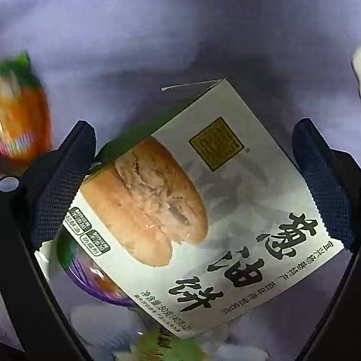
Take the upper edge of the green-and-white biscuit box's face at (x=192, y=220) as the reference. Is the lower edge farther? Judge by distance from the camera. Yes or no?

Yes

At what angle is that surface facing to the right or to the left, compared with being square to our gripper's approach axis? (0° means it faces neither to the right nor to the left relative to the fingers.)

To the left by 2 degrees

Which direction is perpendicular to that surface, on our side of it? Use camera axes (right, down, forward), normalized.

[-0.08, 0.29, -0.95]

